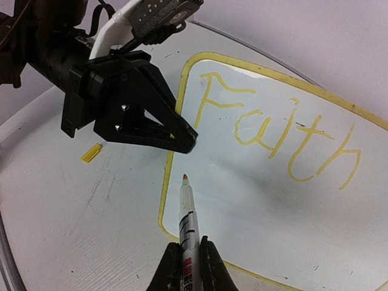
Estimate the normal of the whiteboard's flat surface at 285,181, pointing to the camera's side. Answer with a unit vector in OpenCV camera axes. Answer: x=-0.41, y=0.39, z=-0.82
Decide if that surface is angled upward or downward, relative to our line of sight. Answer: Down.
